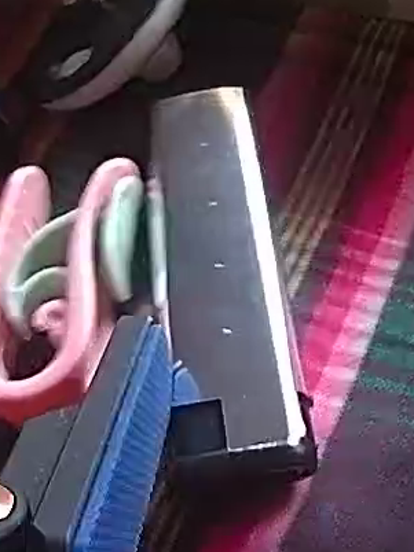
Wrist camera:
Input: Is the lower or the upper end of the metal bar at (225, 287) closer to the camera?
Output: lower
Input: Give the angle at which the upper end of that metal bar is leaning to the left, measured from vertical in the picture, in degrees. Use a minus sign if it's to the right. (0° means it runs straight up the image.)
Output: 9
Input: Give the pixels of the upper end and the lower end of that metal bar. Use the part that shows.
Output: (197, 90) and (256, 483)
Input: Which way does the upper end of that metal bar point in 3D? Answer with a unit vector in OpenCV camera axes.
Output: (-0.10, -0.79, 0.60)
